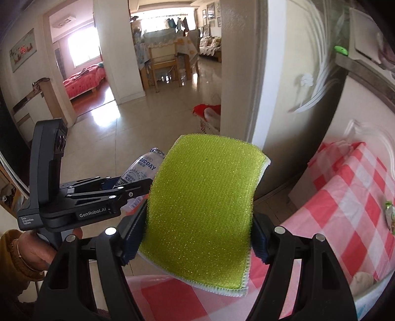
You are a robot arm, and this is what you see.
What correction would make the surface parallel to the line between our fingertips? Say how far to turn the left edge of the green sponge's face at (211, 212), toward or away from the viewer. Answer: turn it toward the viewer by 6 deg
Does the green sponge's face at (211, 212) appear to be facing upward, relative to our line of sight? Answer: yes
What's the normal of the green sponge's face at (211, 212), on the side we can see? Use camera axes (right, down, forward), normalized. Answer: (-0.08, -0.58, -0.81)
